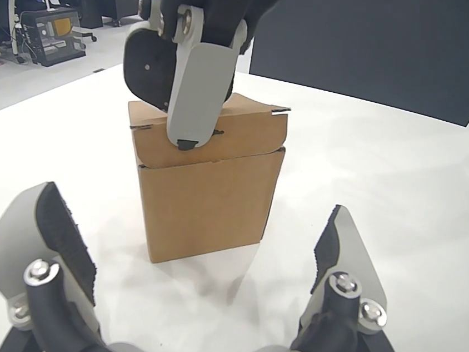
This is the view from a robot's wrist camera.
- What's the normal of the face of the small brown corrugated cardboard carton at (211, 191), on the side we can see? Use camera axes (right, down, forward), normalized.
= x=0.33, y=0.55, z=-0.77
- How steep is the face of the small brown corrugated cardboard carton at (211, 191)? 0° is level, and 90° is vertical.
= 85°.
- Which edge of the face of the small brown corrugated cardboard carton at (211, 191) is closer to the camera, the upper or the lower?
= Upper.
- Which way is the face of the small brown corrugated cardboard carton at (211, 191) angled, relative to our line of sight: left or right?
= Right.
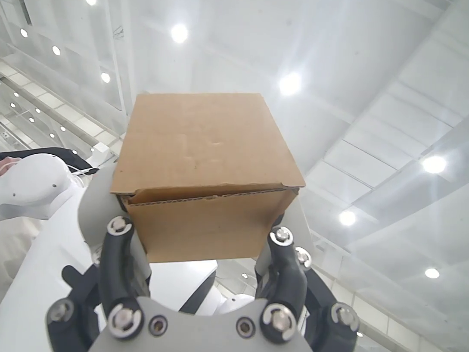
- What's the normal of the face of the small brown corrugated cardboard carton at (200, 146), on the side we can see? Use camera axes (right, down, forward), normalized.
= x=0.12, y=-0.69, z=-0.72
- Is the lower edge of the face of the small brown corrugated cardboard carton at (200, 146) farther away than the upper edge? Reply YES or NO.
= NO
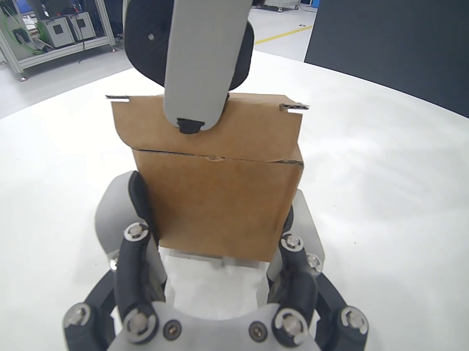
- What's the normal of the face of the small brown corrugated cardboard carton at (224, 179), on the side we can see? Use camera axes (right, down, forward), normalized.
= x=-0.06, y=0.50, z=-0.86
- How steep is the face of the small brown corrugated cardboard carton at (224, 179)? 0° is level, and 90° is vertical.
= 75°.
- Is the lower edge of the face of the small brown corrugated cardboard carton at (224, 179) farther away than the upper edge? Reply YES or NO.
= YES
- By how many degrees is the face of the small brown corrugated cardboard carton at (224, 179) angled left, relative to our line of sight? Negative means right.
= 7
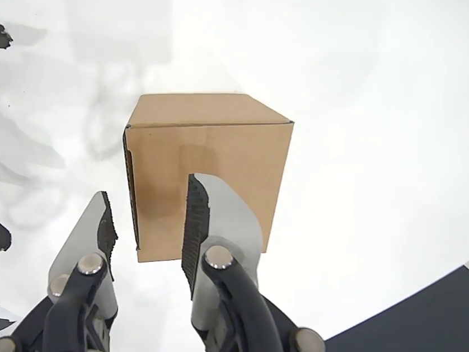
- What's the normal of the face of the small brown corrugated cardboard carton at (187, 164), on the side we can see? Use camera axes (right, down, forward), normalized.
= x=0.28, y=0.43, z=-0.86
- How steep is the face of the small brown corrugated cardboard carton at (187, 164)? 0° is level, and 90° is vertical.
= 5°.
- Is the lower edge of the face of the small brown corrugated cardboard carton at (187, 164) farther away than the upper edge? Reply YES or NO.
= YES
